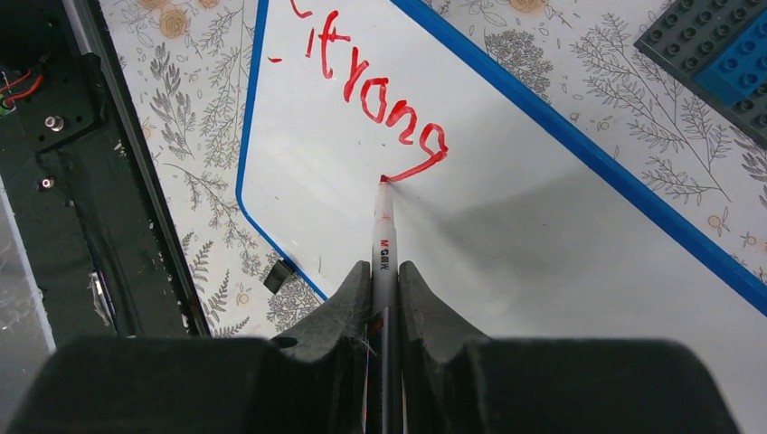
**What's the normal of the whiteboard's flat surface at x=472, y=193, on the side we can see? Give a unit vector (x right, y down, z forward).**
x=-0.62, y=0.48, z=-0.62

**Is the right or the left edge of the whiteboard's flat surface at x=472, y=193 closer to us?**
right

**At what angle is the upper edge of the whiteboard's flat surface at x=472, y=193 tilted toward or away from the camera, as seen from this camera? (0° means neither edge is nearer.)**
29° toward

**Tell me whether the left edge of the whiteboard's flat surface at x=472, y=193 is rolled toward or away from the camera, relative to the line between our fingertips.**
away

